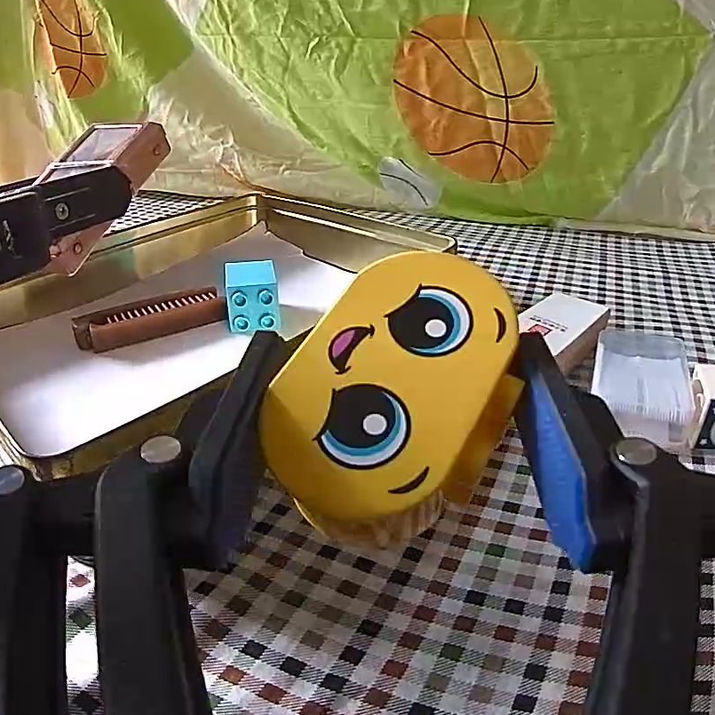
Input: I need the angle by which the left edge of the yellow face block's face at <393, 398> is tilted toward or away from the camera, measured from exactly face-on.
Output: 1° away
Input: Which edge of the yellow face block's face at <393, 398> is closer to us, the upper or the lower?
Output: lower
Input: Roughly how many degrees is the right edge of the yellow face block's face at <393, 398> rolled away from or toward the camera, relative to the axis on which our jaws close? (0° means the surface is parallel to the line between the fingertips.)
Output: 1° toward
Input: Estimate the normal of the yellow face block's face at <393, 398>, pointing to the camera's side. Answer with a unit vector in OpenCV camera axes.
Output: [-0.07, -0.48, -0.88]
